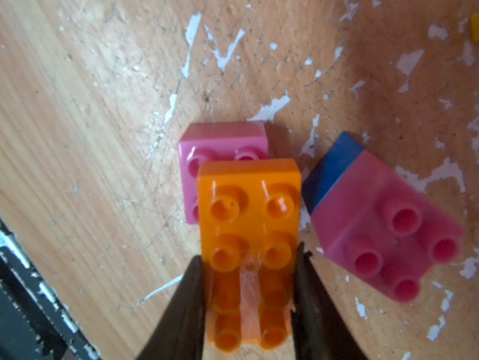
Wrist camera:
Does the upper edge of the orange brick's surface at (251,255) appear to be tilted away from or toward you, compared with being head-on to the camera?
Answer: Toward.
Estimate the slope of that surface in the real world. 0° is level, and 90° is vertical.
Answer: 6°.
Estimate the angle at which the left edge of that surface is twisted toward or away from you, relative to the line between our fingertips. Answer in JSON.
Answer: {"direction": "toward", "degrees": 1}
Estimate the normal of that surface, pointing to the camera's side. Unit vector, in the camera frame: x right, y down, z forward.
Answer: x=-0.02, y=0.36, z=-0.93
